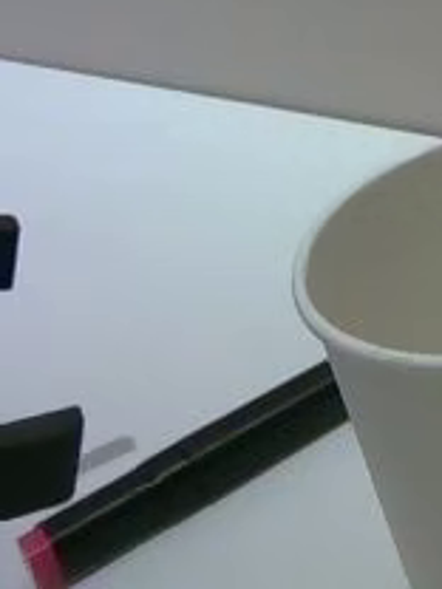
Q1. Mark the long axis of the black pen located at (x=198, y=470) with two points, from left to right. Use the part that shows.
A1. (x=27, y=567) and (x=340, y=391)

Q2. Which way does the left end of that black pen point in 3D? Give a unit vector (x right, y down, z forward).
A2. (-0.89, 0.39, -0.25)

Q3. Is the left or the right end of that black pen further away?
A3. The right end.

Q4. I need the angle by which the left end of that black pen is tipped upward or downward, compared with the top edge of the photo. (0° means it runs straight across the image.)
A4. 29 degrees downward.

